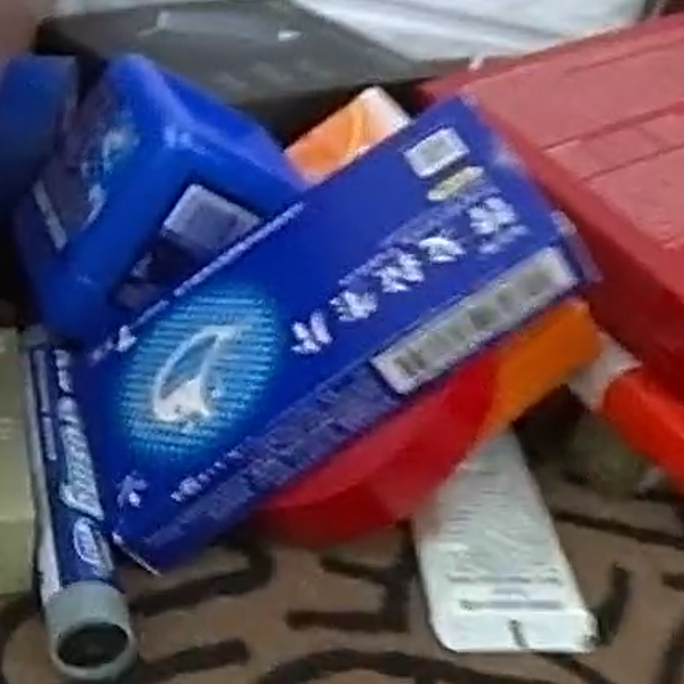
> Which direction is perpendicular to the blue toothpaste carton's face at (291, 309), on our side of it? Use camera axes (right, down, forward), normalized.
[-0.45, -0.53, -0.72]
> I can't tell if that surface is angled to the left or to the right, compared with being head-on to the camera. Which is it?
To the left
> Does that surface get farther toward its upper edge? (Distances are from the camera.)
Yes
